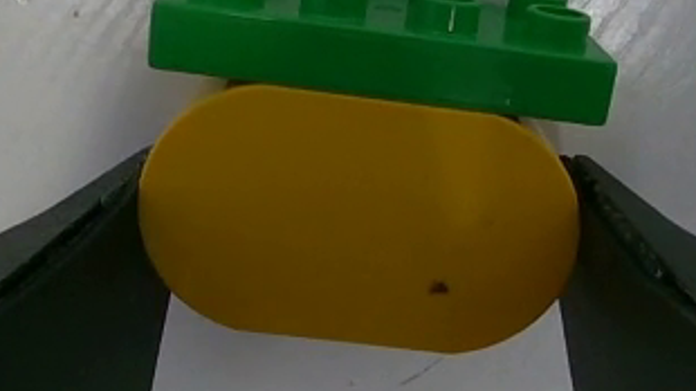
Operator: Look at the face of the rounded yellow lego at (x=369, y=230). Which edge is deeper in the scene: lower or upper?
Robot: Lower
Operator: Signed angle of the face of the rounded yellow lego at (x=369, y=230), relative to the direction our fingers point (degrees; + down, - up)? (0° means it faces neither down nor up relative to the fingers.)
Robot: -38
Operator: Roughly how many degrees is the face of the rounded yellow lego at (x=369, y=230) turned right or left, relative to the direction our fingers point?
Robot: Right by 2°
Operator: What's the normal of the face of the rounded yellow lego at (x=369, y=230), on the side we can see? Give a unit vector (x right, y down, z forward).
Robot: x=-0.05, y=0.35, z=-0.94
